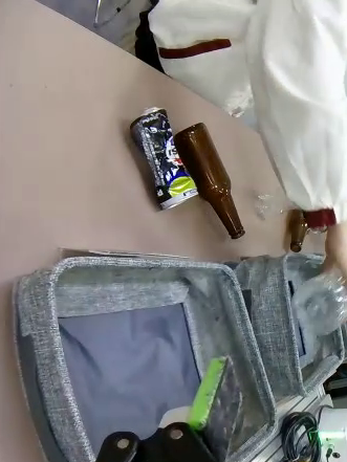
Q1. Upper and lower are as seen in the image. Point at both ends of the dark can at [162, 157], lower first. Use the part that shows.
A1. [182, 202] and [144, 111]

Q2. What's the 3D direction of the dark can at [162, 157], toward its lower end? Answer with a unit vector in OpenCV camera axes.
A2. (0.44, 0.89, 0.10)

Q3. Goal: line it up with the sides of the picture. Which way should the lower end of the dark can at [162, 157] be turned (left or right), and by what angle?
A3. turn it left by 23 degrees

